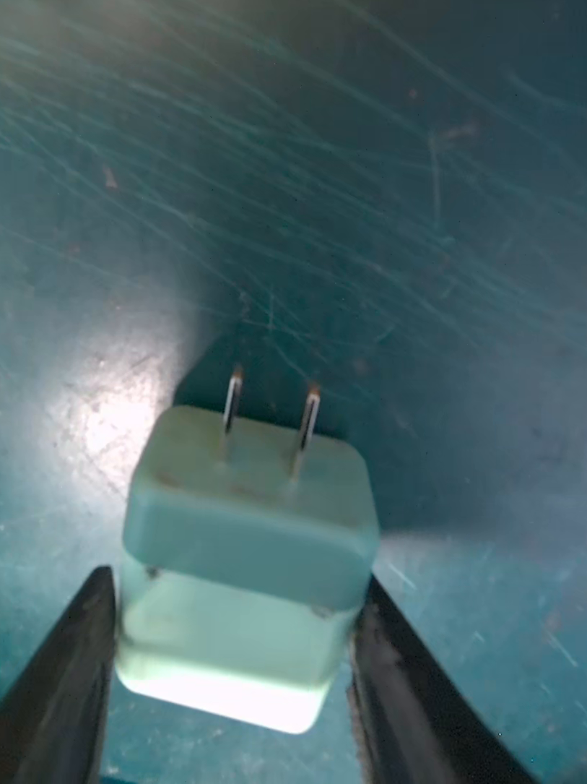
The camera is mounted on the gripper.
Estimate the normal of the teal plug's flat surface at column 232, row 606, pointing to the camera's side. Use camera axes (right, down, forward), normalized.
x=0.06, y=0.34, z=-0.94
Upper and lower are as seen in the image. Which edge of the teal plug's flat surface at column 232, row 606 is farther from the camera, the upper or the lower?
lower
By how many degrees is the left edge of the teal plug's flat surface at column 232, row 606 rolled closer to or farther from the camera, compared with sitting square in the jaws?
5 degrees farther
